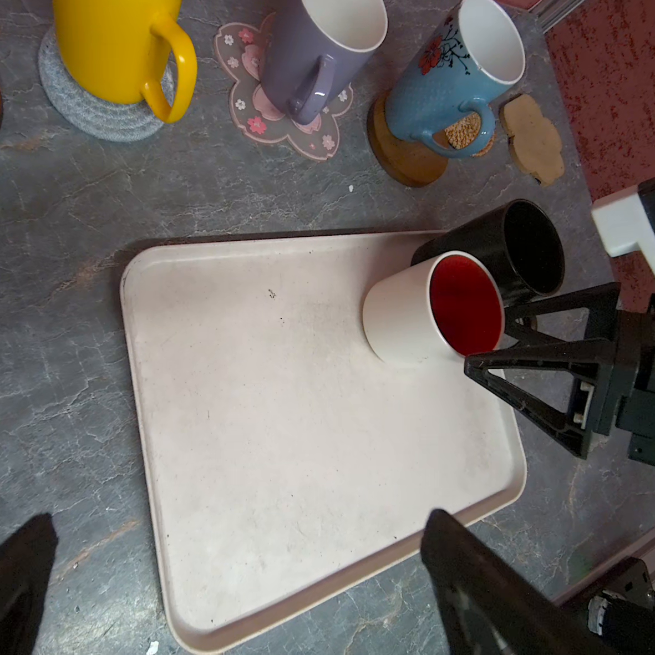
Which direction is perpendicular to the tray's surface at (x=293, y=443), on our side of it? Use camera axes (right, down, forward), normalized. [0.57, -0.17, -0.81]
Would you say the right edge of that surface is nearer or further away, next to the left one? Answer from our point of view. Further away.
